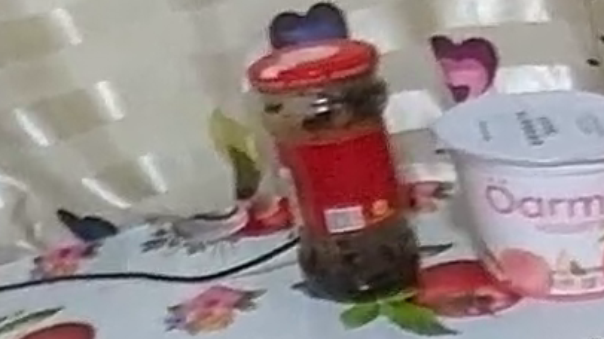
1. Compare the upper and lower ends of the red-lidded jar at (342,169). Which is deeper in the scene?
The lower end.
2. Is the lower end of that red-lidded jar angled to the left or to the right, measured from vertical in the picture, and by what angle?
To the right by 14 deg.
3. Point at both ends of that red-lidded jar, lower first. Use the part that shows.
(371,298) and (308,42)
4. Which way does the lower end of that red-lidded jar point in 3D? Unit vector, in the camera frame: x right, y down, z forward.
[0.22, 0.91, 0.35]
